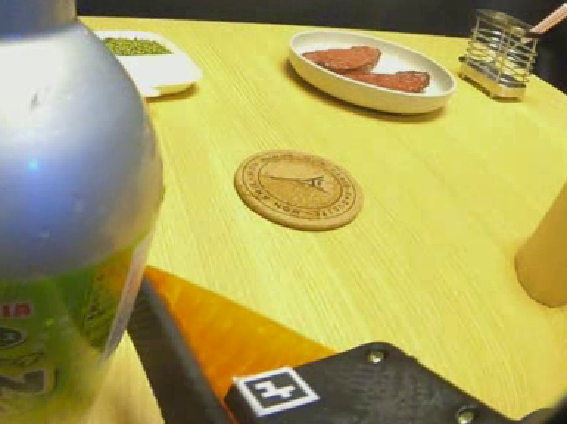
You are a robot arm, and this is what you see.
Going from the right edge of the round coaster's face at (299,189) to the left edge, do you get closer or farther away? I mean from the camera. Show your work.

Normal (right, down, forward): x=0.30, y=-0.67, z=-0.68
Result: closer

